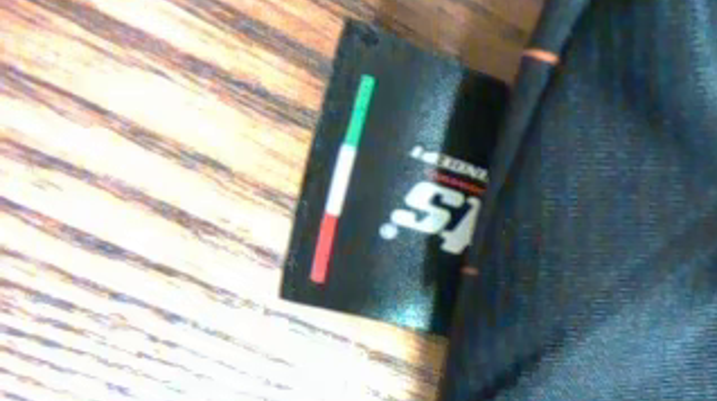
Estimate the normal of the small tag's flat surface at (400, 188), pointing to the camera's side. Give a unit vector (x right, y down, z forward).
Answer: (-0.25, 0.07, -0.97)
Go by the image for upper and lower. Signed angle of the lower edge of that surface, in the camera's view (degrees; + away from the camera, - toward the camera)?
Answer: 3
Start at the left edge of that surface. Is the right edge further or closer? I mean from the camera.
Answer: Closer
